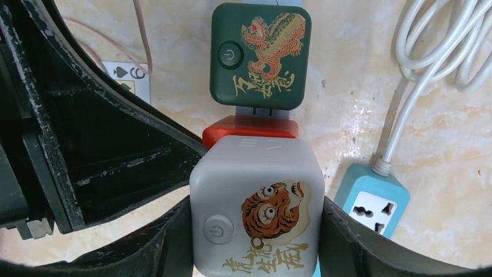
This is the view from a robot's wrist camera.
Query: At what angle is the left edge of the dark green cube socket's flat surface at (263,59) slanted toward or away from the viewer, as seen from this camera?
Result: away by 5 deg
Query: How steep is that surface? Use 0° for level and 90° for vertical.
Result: 1 deg
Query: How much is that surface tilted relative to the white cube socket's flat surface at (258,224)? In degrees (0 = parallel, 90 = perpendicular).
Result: 4 deg
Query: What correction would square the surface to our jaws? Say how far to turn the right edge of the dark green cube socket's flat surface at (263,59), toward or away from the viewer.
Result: turn it away from the viewer by 5 deg
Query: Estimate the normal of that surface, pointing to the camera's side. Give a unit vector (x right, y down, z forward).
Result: x=-0.15, y=0.17, z=-0.97
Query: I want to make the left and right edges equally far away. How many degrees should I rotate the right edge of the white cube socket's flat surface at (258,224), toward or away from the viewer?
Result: turn it away from the viewer by 2 deg
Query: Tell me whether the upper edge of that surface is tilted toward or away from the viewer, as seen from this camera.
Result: toward
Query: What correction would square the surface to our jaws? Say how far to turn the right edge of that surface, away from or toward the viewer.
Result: turn it away from the viewer by 1 deg
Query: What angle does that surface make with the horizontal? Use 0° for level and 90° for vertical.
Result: 4 deg
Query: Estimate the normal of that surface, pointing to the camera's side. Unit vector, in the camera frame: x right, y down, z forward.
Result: x=-0.08, y=0.17, z=-0.98
